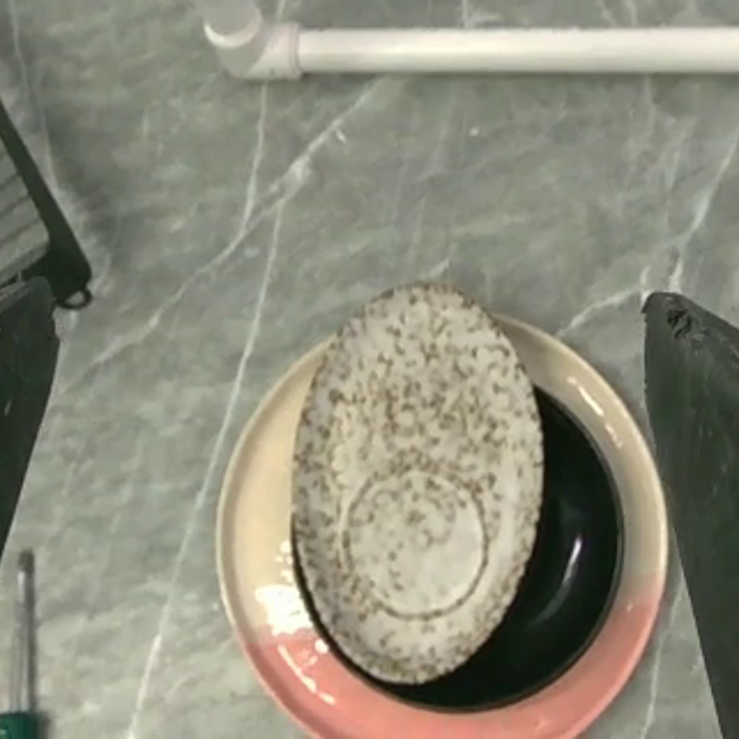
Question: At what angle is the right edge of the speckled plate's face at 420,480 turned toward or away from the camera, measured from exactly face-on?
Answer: 6° toward.

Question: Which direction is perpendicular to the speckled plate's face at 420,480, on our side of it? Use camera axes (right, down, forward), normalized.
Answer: x=-0.16, y=-0.11, z=-0.98

